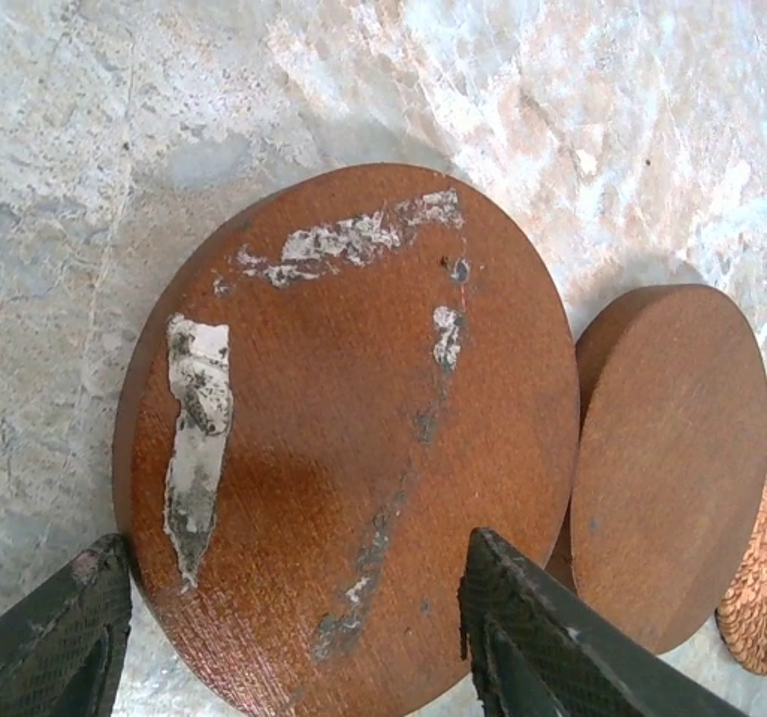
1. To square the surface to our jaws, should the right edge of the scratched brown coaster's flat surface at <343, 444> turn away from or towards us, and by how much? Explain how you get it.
Normal (right, down, forward): x=0.64, y=0.08, z=-0.77
Line between the fingertips: x=0.99, y=-0.01, z=0.15
Result: turn it 31° towards us
